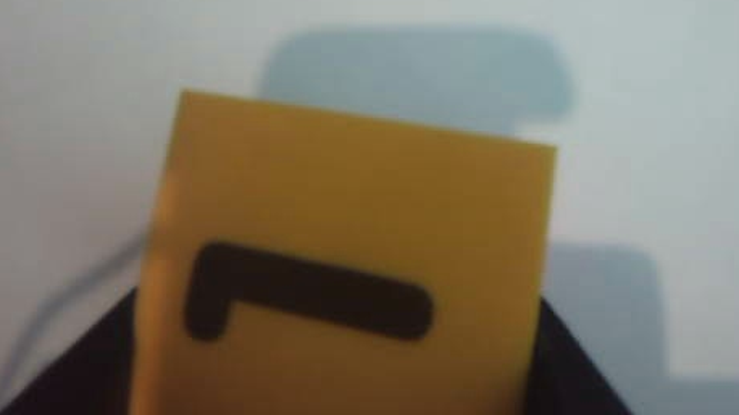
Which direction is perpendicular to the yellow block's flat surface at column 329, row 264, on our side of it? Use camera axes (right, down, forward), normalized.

x=-0.15, y=-0.05, z=-0.99

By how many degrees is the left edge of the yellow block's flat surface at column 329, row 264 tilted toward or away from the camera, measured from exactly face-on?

Away from the camera by 11°

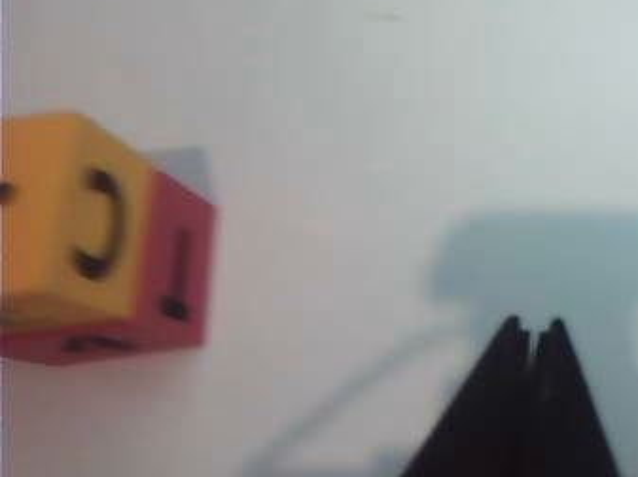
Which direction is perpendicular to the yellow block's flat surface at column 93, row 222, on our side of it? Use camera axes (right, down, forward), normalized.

x=0.94, y=-0.06, z=-0.32

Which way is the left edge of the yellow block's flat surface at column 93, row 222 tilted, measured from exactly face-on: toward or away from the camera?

Toward the camera

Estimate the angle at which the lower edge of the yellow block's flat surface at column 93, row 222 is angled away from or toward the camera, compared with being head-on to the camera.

Toward the camera by 5°

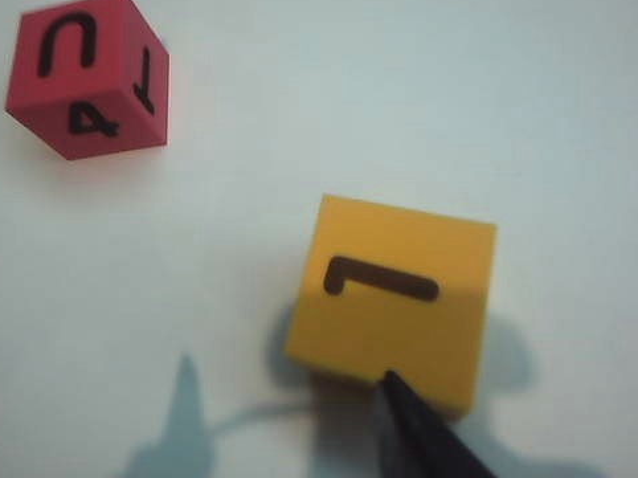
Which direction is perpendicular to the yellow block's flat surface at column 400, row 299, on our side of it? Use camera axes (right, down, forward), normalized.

x=-0.14, y=-0.31, z=-0.94

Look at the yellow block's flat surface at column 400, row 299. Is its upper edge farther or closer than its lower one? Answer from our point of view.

Farther

